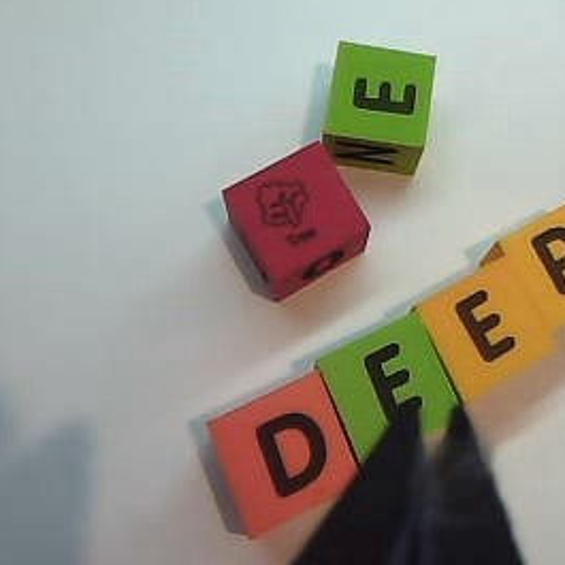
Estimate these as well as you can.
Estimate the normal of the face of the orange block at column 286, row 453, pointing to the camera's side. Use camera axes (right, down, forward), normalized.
[-0.01, -0.19, -0.98]
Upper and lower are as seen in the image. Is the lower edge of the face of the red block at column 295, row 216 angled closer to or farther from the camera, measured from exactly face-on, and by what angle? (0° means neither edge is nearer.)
13 degrees closer
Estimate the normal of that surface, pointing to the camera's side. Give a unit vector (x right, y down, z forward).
[-0.03, -0.16, -0.99]
